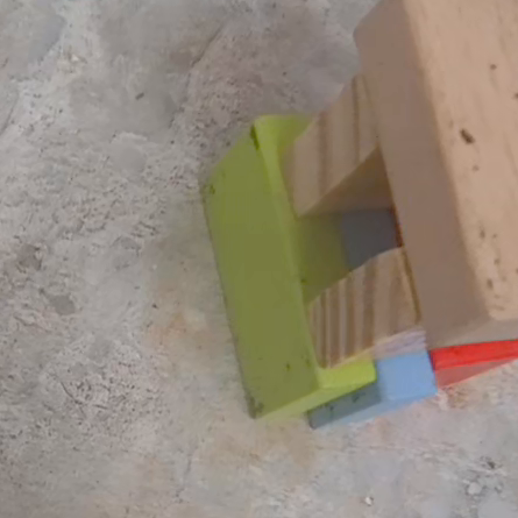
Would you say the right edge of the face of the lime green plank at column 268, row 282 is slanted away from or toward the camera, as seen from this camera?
toward

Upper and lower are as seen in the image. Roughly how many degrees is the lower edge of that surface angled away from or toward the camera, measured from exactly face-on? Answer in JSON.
{"direction": "away", "degrees": 6}

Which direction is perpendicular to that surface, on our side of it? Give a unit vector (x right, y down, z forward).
(-0.83, 0.05, -0.55)

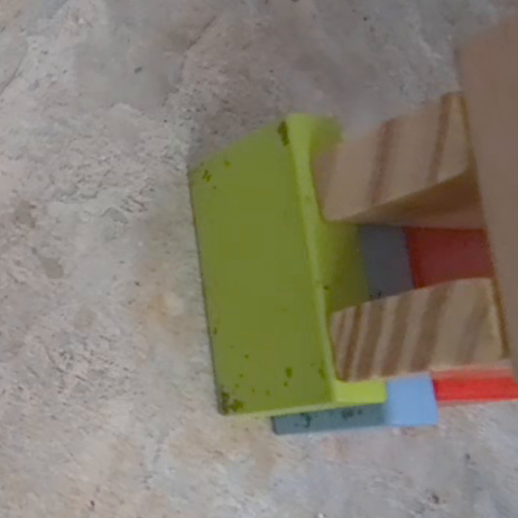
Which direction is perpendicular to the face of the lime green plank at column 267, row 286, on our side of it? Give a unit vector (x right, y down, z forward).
(-0.66, -0.07, -0.75)

